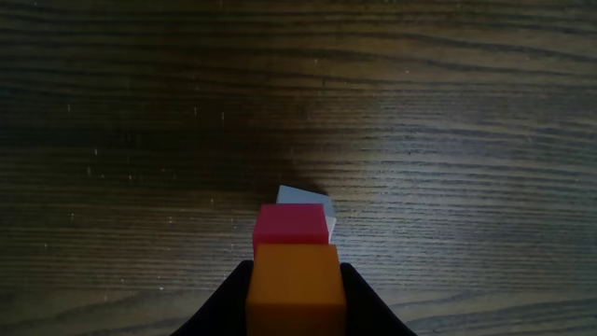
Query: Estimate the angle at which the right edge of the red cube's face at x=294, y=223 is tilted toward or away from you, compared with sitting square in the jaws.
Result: toward by 2°
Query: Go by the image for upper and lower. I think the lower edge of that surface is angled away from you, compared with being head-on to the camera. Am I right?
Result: no
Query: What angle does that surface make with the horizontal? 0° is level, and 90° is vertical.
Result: 89°
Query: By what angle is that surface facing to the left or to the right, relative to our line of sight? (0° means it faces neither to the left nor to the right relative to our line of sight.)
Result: left by 5°
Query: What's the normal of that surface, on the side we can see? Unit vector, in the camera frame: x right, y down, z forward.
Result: x=-0.03, y=-0.96, z=-0.27
